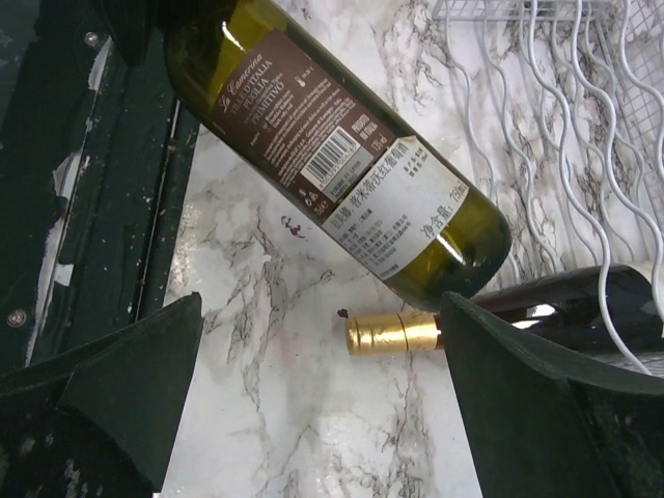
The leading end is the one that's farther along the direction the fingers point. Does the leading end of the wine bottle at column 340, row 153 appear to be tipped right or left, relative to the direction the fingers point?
left
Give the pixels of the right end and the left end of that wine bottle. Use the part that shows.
column 483, row 286 and column 176, row 2
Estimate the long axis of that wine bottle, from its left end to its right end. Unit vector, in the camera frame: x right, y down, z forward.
[0.74, 0.67, 0.07]
